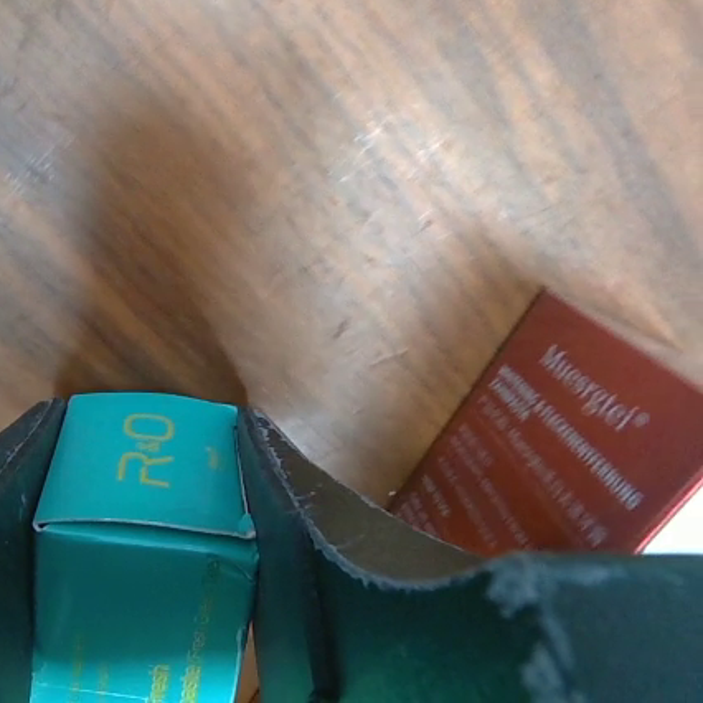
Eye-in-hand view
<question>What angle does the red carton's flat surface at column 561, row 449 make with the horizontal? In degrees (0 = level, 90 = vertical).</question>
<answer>89 degrees</answer>
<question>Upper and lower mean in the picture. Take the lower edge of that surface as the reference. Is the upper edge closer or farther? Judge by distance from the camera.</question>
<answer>farther</answer>
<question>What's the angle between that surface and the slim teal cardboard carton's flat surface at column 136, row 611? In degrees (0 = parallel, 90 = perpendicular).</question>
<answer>87 degrees</answer>
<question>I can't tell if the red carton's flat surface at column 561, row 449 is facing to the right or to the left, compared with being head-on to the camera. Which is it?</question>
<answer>to the left</answer>
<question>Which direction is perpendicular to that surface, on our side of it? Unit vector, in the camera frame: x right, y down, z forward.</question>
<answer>x=-0.85, y=-0.37, z=-0.37</answer>
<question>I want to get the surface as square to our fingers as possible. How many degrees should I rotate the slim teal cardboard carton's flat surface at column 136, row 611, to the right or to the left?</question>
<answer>turn it to the right by 2 degrees</answer>
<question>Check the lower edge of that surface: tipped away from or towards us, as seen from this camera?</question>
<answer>away from us</answer>
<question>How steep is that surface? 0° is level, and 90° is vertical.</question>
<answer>7 degrees</answer>
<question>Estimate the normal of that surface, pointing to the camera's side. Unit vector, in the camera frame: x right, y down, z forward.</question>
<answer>x=0.23, y=0.28, z=-0.93</answer>
